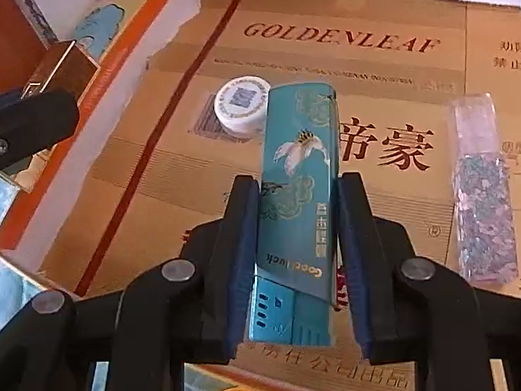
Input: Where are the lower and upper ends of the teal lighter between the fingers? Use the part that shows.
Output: 291,345 and 303,82
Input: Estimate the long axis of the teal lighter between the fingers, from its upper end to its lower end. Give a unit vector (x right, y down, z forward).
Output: [-0.08, 0.94, -0.34]
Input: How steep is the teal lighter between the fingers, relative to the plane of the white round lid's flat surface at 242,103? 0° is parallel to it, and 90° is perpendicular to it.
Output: 4°.
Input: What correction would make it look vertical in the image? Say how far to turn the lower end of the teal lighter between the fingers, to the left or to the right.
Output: Turn it right by 3°.
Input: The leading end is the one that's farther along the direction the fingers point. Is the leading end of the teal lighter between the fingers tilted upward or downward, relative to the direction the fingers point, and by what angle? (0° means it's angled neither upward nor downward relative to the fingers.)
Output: Up by 39°.
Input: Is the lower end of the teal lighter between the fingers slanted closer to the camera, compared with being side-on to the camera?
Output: Yes.
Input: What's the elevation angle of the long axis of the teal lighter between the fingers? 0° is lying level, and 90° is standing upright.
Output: 6°.
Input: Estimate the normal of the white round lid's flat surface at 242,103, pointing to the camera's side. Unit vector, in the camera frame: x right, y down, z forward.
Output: [-0.26, -0.42, -0.87]
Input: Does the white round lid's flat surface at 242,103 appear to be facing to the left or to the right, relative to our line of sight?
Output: Left.
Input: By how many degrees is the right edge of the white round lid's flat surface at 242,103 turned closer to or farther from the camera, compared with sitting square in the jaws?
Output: Closer by 11°.
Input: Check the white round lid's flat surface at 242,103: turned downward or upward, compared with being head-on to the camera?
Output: Up.
